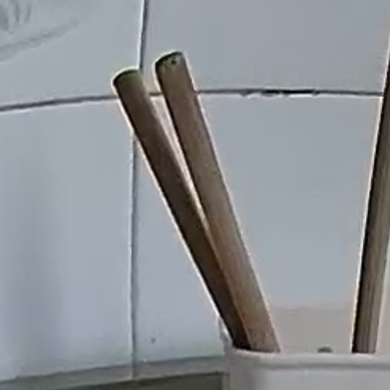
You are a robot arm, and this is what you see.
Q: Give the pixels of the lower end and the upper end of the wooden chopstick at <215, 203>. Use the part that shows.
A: <267, 354> and <166, 54>
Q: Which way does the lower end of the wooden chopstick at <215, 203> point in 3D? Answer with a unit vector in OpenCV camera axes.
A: (0.31, 0.84, 0.44)
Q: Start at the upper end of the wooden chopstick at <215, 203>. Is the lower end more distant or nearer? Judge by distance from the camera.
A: More distant
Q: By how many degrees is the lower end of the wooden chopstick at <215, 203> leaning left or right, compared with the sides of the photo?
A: 19 deg right
